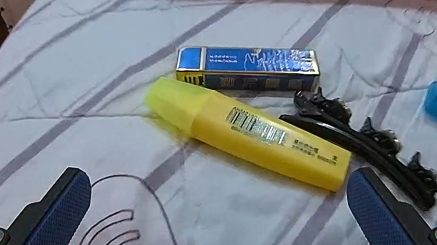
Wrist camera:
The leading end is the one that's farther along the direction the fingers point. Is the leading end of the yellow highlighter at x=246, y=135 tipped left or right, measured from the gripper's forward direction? left
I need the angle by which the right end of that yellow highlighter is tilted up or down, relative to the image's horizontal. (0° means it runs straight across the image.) 24 deg down
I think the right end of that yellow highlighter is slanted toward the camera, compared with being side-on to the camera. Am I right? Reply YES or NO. YES
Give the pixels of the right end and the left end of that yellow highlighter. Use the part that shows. x=346, y=178 and x=147, y=89
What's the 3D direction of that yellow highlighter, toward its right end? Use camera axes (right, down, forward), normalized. (0.88, 0.41, -0.23)
